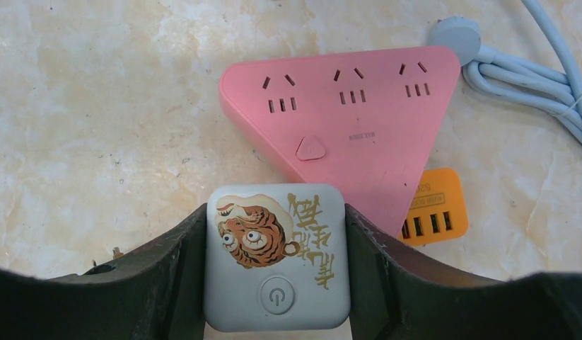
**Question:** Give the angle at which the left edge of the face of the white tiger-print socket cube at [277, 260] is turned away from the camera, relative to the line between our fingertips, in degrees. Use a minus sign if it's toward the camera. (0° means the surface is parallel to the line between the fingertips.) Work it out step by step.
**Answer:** Normal (right, down, forward): [0.05, -0.27, -0.96]
Line between the fingertips: [1.00, 0.01, 0.02]
Result: -2

